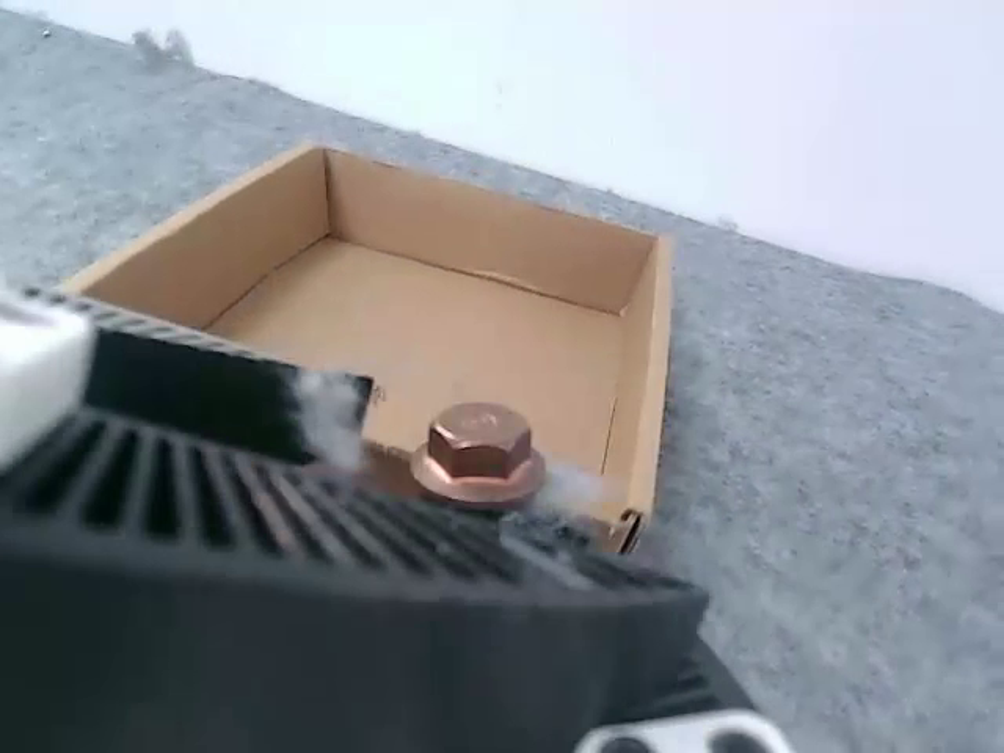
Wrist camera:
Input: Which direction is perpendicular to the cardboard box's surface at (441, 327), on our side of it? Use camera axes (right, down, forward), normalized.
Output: (0.16, -0.78, -0.61)
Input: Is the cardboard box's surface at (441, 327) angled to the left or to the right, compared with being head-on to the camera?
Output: right
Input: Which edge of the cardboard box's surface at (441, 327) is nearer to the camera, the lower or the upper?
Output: lower
